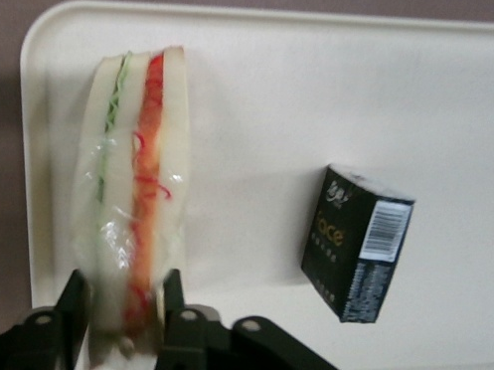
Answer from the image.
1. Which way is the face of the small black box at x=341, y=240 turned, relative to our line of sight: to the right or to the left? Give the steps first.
Normal (right, down, forward): (-0.94, -0.13, -0.32)
Result: to the left
